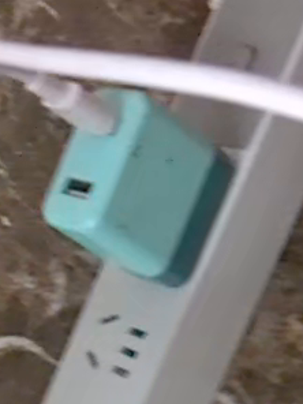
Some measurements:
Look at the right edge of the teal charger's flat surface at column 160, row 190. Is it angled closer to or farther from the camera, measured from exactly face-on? Farther.
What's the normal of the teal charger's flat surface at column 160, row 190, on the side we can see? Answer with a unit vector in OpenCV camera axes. x=0.65, y=0.18, z=-0.74
